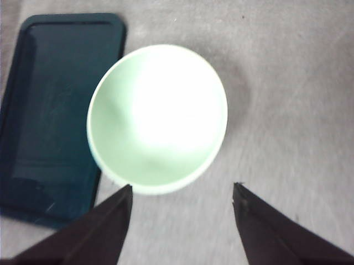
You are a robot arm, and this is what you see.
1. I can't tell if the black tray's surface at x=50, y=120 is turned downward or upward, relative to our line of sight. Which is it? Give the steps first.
Normal (right, down, forward): x=-0.24, y=-0.16, z=-0.96
Result: up
